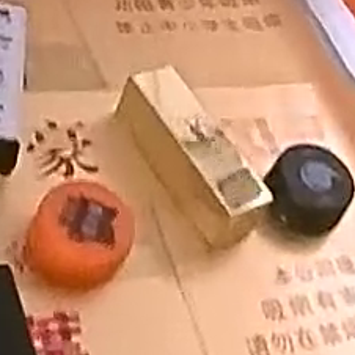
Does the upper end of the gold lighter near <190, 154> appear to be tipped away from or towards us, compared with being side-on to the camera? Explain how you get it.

Ends: upper <134, 74>; lower <245, 235>
Axis, lower to upper (right, down, forward): [-0.51, -0.76, 0.40]
Result: Away

